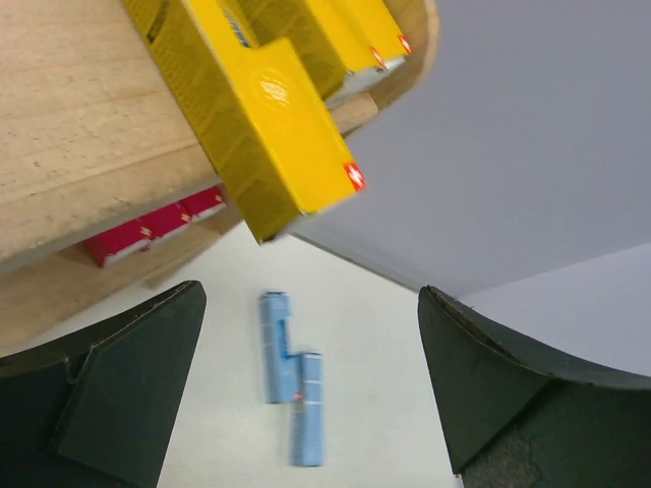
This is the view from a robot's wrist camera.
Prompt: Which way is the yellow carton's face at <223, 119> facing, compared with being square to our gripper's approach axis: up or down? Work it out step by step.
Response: Normal (right, down, forward): [-0.65, 0.37, -0.66]
Fingers: [0.01, -0.77, 0.64]
Result: Up.

